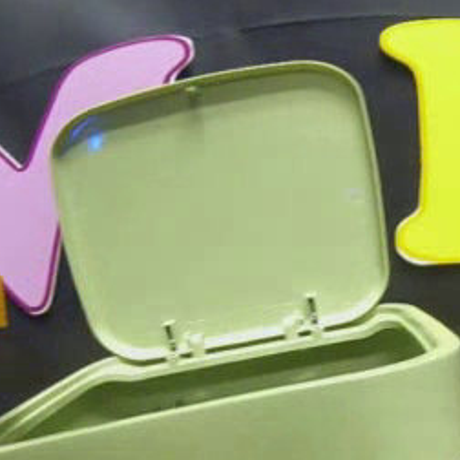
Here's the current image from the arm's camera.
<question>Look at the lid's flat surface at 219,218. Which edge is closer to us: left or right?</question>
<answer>right</answer>
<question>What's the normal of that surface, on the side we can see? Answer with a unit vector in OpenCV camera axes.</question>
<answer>[-0.12, 0.01, -0.99]</answer>
